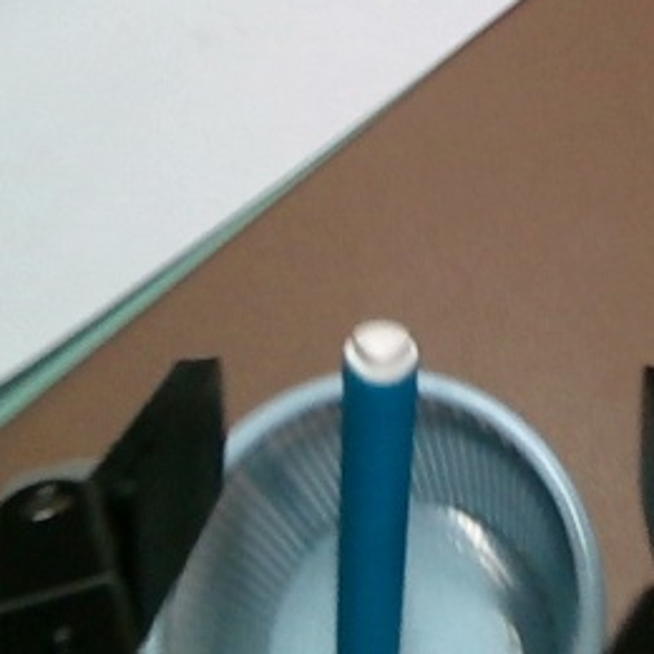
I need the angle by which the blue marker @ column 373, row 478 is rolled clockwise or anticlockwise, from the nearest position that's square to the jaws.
Clockwise by 5 deg
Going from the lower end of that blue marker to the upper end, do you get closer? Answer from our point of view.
Yes
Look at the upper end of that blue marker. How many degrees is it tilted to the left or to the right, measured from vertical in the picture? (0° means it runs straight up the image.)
Right by 2 deg
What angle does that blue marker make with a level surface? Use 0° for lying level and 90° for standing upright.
57 deg
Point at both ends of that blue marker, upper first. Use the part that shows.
column 380, row 323 and column 366, row 653
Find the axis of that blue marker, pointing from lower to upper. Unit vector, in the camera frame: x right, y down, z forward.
x=0.00, y=-0.83, z=-0.56
